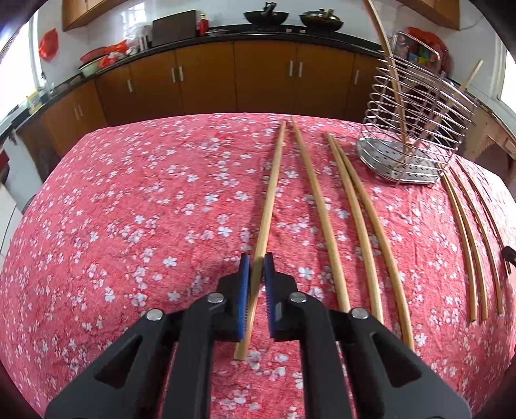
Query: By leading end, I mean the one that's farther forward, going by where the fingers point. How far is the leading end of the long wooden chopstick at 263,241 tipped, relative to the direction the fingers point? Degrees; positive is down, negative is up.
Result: -35
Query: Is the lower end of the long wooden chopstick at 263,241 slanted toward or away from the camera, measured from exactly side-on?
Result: toward the camera
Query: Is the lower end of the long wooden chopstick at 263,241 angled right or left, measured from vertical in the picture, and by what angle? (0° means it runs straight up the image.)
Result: 10° left
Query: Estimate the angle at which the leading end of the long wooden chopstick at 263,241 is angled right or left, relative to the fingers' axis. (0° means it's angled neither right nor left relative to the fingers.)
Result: 12° right
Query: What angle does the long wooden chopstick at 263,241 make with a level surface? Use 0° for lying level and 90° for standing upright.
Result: 0°
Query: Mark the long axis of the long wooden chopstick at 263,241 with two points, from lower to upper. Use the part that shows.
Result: 241,360 and 282,120
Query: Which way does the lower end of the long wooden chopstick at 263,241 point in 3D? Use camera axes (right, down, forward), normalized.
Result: x=-0.16, y=0.76, z=-0.63
